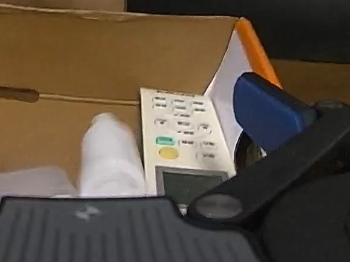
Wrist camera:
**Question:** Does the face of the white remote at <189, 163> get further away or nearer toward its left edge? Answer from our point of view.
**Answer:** nearer

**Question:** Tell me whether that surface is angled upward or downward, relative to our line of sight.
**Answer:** up

